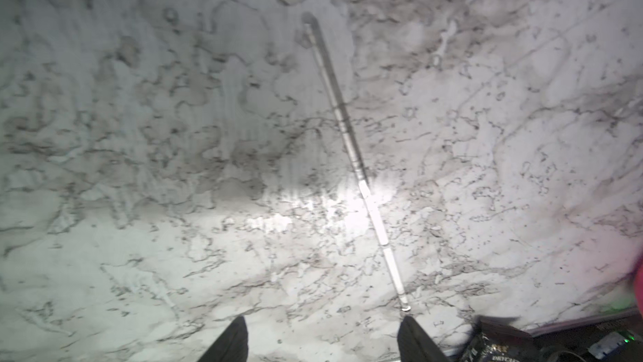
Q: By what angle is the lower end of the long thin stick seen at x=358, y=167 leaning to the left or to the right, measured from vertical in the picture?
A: 19° right.
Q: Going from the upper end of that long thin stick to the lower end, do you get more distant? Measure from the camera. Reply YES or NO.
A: YES
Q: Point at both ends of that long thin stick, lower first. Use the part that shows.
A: x=407, y=310 and x=306, y=12
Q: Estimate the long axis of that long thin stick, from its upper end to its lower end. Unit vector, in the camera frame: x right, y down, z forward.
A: x=0.38, y=0.84, z=0.38
